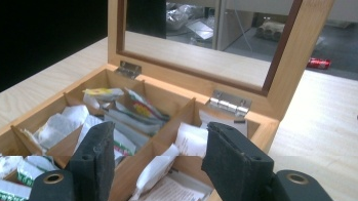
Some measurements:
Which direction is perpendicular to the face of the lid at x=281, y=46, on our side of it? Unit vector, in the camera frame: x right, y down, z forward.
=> [-0.53, 0.23, -0.82]
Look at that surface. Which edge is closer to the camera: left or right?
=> Right
